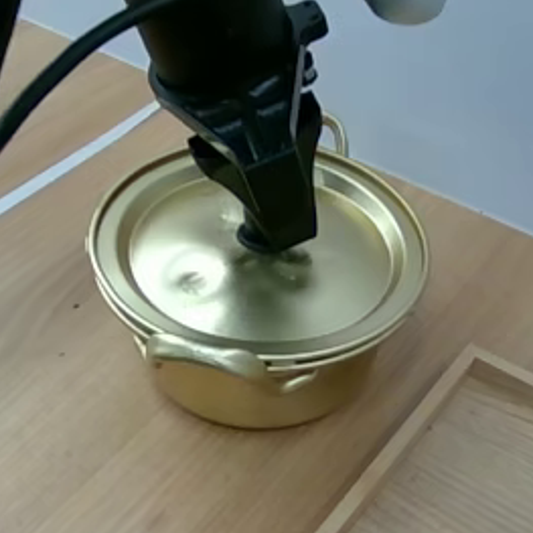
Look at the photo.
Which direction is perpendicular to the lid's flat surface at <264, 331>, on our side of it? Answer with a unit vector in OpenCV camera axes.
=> [0.00, -0.77, -0.64]
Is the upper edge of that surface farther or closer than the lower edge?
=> Farther.
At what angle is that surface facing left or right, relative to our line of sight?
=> Left by 1°.
